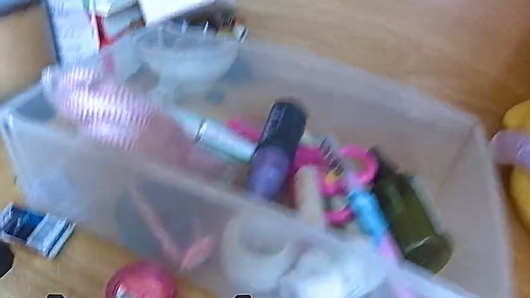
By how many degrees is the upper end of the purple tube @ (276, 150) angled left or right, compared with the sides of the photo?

Right by 18°

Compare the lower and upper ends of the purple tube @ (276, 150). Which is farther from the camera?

Upper

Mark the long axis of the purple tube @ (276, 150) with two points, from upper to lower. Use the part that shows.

(292, 101) and (259, 198)

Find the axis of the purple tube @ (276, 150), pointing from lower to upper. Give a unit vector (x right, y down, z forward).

[0.29, -0.80, 0.52]

